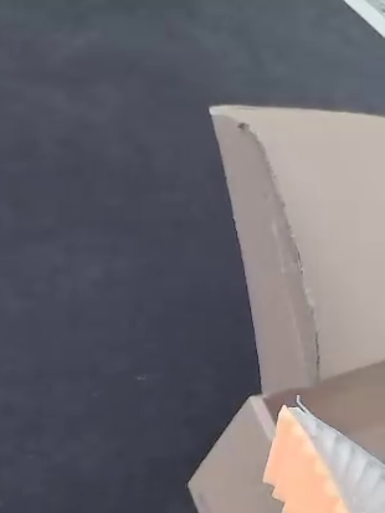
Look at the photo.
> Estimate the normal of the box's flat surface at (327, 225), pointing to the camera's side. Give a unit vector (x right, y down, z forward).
x=0.48, y=-0.17, z=-0.86
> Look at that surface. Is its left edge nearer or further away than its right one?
Nearer.
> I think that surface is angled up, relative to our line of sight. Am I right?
Yes.
